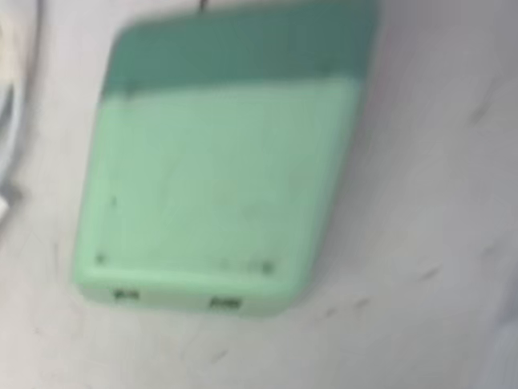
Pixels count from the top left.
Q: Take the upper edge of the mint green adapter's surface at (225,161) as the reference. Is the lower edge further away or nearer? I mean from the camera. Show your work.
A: Normal (right, down, forward): x=0.07, y=-0.30, z=-0.95
Result: nearer
